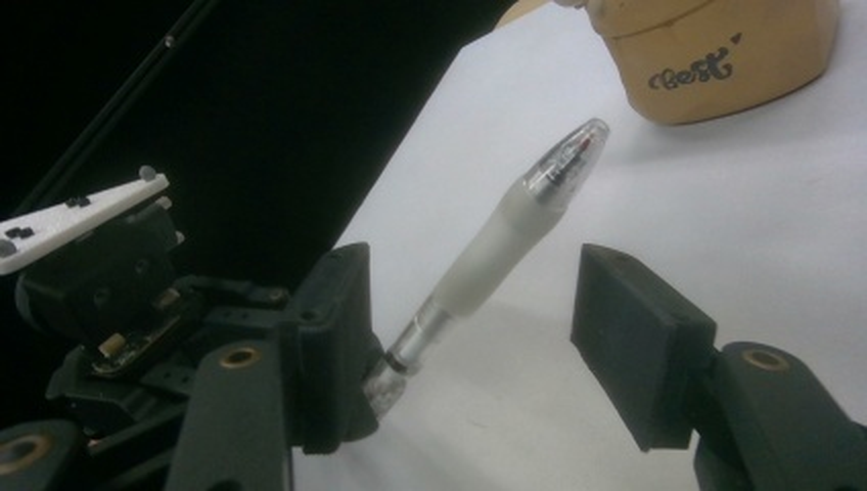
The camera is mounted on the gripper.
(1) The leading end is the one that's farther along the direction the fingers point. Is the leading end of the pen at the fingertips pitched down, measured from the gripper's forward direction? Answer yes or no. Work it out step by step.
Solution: Ends: lower <363, 403>; upper <605, 124>
Axis, upper to lower (right, down, forward): (-0.43, 0.61, 0.67)
Fingers: (-0.01, -0.31, 0.95)
Result: yes
